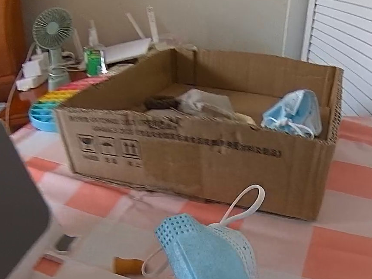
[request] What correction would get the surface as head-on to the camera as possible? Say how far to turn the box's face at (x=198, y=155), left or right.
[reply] Turn it right by 25 degrees
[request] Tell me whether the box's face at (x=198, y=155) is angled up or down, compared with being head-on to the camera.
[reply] Down
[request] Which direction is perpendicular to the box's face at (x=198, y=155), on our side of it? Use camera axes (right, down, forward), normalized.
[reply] (-0.39, 0.46, -0.79)
